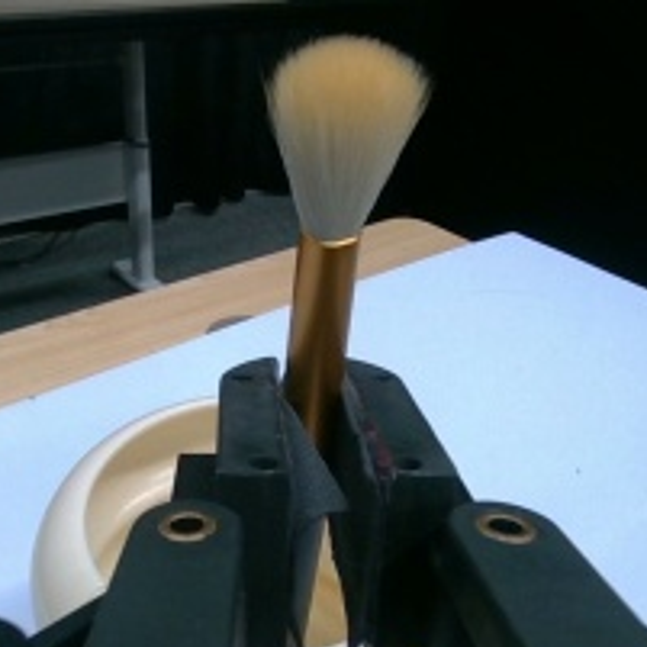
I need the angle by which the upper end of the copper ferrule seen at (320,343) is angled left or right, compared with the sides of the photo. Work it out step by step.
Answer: Ends: upper (329,237); lower (311,447)
Result: right by 5°
